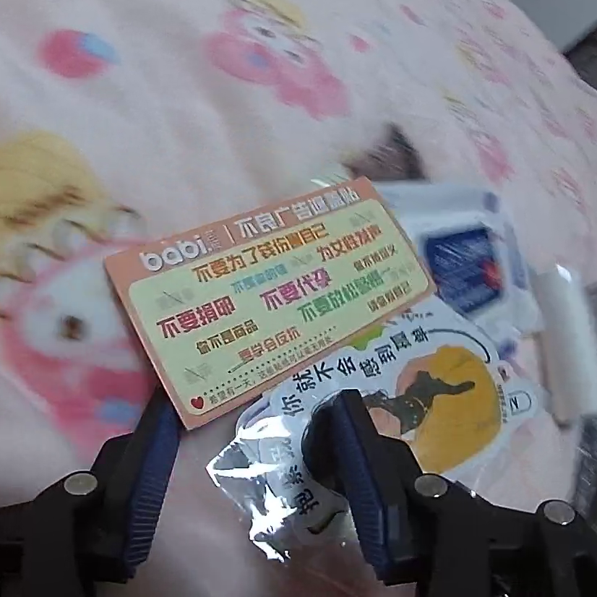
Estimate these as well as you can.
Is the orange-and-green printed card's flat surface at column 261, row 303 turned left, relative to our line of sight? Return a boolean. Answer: false
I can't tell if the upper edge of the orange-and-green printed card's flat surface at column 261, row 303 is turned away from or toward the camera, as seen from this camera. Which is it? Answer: away
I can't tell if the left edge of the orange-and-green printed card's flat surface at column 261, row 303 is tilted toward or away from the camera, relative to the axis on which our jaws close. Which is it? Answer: toward
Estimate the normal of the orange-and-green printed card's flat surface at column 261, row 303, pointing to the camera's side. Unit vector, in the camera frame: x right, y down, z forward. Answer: x=0.43, y=-0.31, z=-0.85
